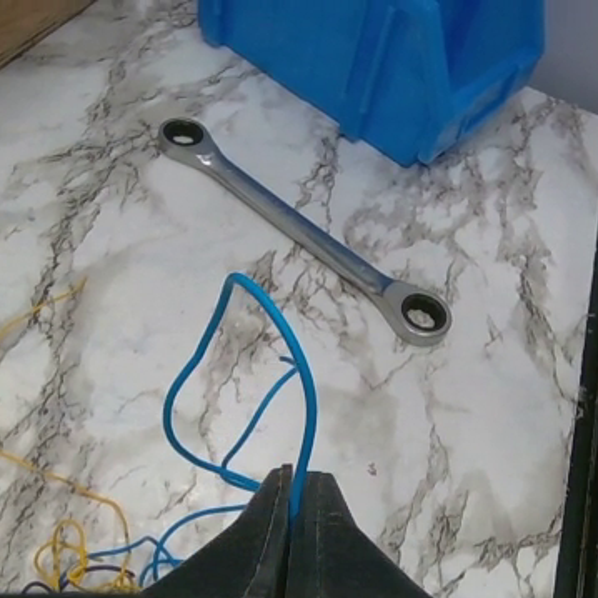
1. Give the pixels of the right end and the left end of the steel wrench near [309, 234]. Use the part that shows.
[444, 336] and [162, 125]
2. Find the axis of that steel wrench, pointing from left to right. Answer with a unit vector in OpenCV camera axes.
(0.75, 0.58, -0.32)
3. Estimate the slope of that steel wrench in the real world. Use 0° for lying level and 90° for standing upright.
0°
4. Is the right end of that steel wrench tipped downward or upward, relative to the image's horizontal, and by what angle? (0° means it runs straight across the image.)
downward by 37°
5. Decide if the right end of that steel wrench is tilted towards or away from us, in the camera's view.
towards us
